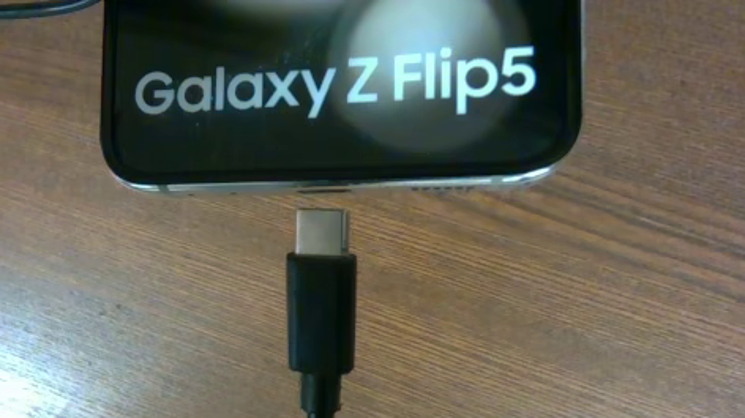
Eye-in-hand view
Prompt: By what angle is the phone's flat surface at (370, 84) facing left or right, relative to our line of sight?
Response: left by 5 degrees

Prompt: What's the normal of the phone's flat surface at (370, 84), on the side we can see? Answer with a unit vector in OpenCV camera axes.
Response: (-0.08, -0.06, -1.00)

